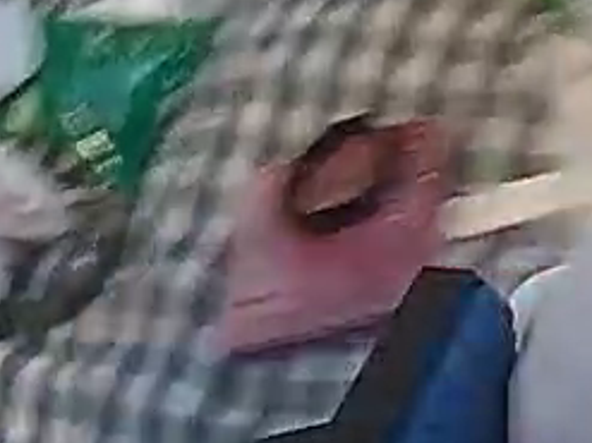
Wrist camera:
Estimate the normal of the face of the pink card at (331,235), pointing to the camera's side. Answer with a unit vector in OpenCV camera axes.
[-0.55, -0.50, -0.67]
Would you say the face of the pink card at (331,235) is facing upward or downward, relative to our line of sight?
Up.
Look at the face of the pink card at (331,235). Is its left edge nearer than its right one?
No.
